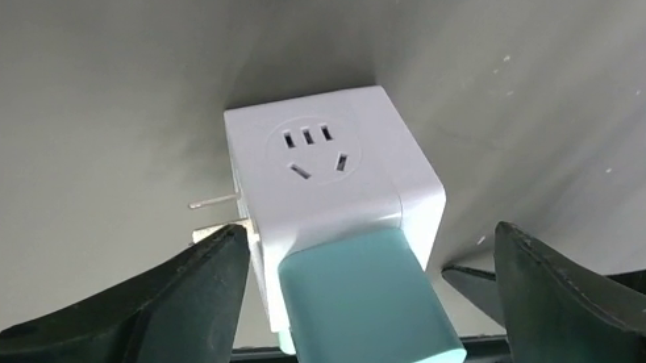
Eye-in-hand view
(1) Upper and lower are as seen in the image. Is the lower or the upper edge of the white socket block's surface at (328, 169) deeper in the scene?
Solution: Upper.
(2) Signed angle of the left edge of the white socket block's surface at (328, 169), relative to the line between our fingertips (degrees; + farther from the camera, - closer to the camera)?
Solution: -6
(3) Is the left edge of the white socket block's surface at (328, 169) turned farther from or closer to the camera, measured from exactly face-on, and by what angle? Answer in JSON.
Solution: {"direction": "closer", "degrees": 3}
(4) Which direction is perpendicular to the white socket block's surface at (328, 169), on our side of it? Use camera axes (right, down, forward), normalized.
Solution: [0.03, -0.66, -0.75]
